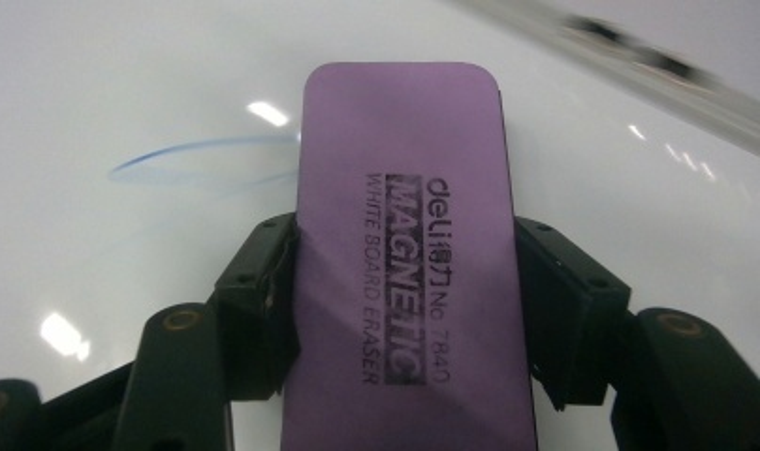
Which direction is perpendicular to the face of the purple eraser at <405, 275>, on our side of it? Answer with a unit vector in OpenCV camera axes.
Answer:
(0.01, -0.26, -0.97)
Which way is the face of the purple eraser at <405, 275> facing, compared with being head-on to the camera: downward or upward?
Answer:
upward
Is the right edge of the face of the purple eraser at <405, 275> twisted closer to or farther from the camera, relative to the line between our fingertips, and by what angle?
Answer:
2° closer to the camera
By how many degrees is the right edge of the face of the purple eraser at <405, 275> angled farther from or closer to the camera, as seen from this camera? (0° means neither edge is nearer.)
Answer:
4° farther from the camera
